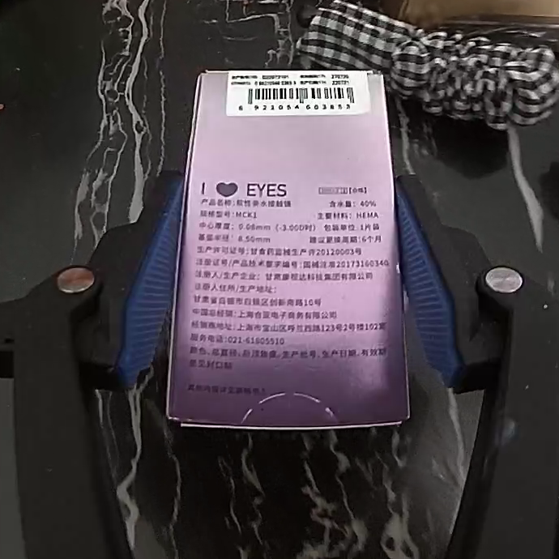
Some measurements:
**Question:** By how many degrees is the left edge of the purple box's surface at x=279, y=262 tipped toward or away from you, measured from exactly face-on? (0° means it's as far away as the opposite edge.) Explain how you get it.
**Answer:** Normal (right, down, forward): [0.01, -0.18, -0.98]
Result: 0°

